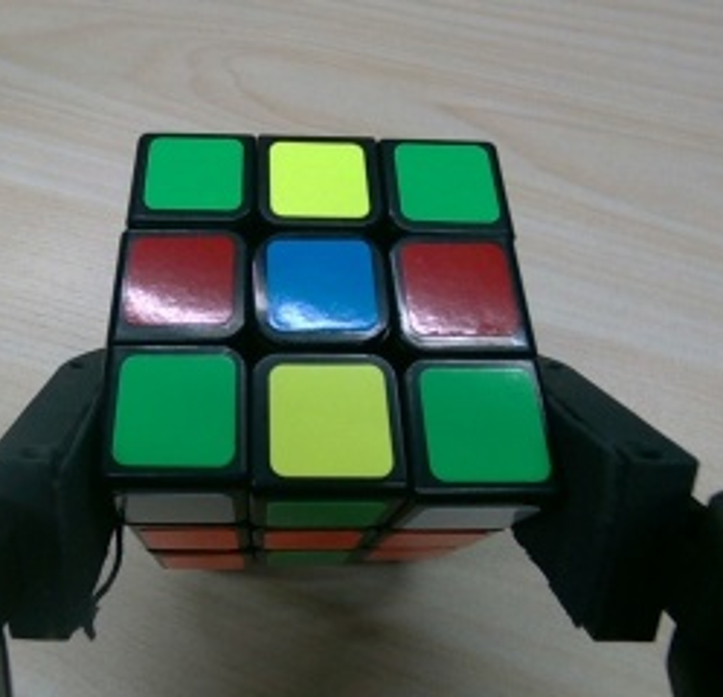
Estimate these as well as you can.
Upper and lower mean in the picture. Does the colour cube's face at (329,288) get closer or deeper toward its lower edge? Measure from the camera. closer
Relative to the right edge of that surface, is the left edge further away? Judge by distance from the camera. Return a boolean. false
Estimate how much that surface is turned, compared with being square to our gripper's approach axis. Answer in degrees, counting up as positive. 45
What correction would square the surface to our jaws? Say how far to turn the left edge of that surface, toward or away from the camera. turn it away from the camera by 2°
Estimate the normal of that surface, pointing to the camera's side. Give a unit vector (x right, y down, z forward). x=0.19, y=-0.45, z=-0.87
